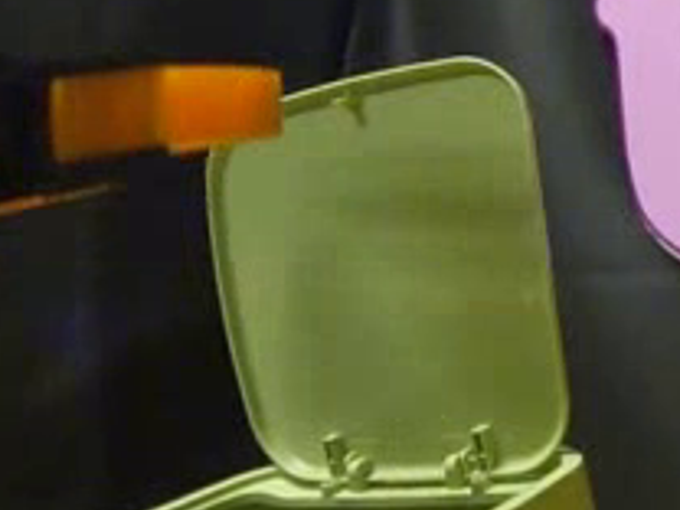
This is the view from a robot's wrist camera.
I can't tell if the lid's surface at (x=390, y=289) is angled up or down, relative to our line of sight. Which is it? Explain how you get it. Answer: Normal (right, down, forward): x=-0.57, y=0.14, z=-0.81
Result: Down
